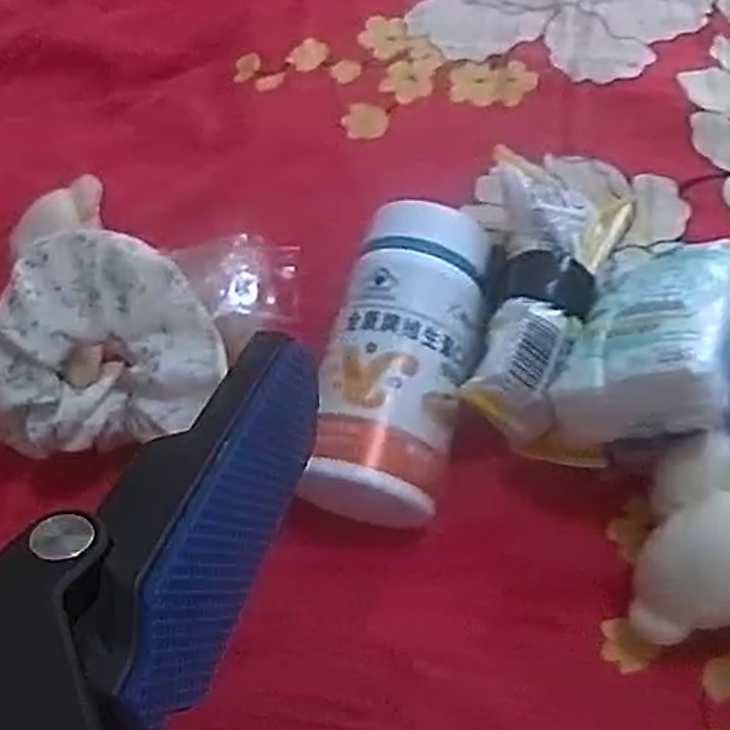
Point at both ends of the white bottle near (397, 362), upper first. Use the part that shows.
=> (432, 203) and (366, 522)
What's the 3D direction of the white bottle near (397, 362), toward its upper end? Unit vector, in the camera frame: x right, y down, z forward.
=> x=0.21, y=-0.89, z=0.41
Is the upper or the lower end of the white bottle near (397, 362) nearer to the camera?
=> lower
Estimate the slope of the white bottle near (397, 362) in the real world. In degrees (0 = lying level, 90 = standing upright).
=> 2°
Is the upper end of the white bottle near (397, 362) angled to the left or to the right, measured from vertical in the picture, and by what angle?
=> 12° right
